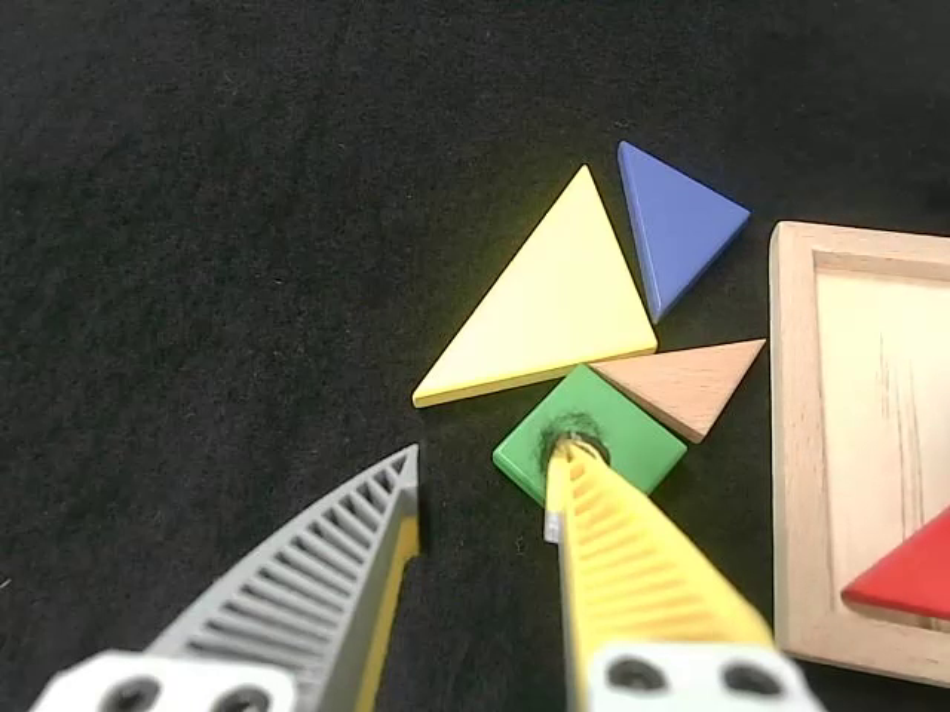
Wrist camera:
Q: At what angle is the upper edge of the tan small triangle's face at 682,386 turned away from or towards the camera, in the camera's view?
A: 26° away
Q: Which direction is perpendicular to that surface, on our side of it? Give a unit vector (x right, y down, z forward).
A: [0.06, -0.45, -0.89]
